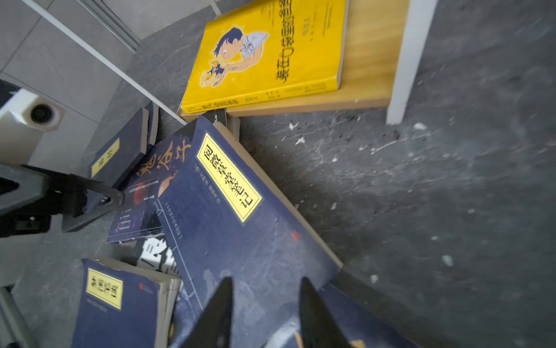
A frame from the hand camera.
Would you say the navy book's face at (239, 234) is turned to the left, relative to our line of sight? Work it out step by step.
Normal (right, down, forward): (-0.44, -0.17, -0.88)
Result: Yes.
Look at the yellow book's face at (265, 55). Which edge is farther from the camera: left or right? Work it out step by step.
Normal (right, down, forward): (-0.41, -0.33, -0.85)
Result: Left.
